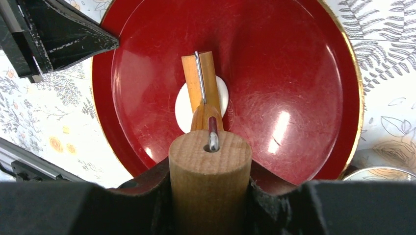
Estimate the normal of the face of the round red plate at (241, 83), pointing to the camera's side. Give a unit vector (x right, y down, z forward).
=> [-0.37, 0.34, -0.86]
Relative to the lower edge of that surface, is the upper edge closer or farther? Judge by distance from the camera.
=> closer
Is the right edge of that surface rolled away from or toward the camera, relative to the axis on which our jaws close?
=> toward
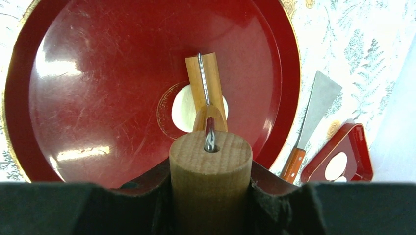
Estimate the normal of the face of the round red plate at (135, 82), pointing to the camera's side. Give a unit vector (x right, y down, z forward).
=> [0.45, 0.32, -0.83]
